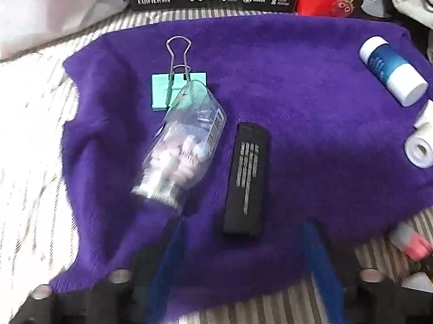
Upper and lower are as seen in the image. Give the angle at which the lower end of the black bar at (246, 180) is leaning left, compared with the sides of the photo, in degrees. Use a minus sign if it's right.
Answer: 6
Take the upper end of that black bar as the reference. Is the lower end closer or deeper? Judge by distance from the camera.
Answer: Closer.
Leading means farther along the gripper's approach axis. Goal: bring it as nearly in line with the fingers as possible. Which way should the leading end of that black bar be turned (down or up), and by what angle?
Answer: Turn it down by 40 degrees.
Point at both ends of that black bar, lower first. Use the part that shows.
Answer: (240, 238) and (253, 123)
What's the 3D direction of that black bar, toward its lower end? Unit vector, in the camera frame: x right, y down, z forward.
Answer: (-0.15, 0.84, -0.52)
